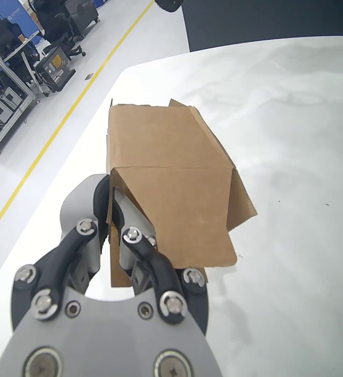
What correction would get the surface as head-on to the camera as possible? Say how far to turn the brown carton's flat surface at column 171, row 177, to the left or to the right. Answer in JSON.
{"turn": "left", "degrees": 19}
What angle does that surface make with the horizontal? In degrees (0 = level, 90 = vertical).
28°
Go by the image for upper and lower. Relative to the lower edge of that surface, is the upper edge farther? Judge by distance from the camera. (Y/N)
Y
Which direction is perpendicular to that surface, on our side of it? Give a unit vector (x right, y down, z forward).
[0.27, -0.54, -0.79]
